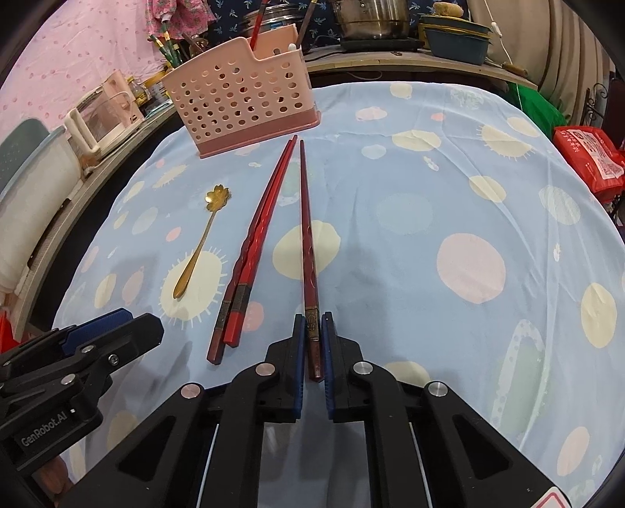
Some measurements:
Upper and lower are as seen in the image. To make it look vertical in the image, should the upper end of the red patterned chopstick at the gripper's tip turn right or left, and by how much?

turn it right by 4°

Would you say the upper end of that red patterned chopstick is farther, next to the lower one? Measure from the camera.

yep

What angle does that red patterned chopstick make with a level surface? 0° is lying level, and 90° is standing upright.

1°

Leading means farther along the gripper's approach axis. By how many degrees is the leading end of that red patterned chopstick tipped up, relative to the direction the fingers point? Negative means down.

39

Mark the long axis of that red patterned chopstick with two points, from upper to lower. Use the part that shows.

(301, 140) and (316, 382)

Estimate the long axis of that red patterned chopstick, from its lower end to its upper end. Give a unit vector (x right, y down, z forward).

x=-0.06, y=-0.78, z=0.62

